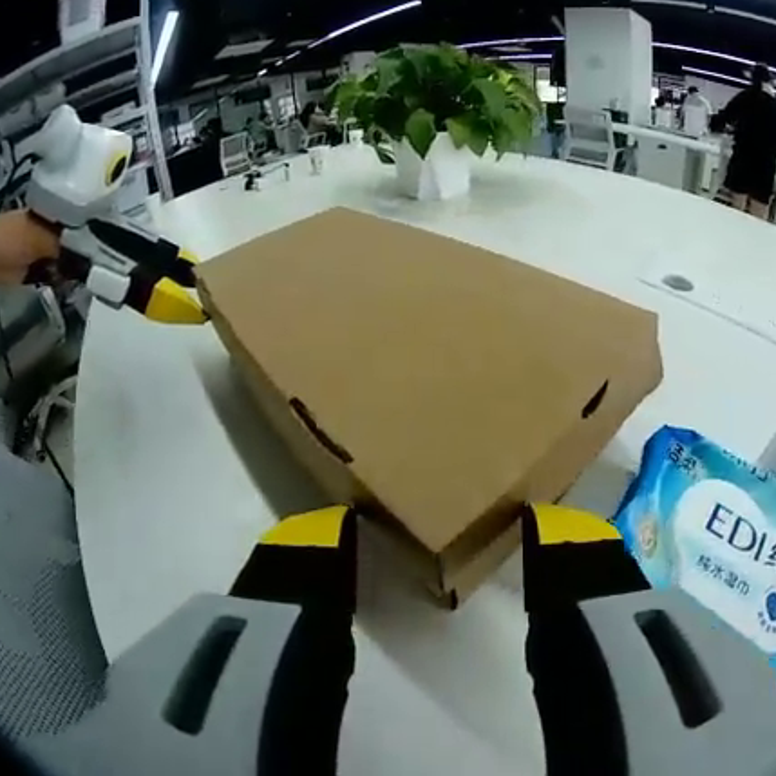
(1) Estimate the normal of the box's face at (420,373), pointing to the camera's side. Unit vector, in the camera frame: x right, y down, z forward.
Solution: (-0.16, -0.72, -0.68)
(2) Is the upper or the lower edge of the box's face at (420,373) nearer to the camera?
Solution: Lower
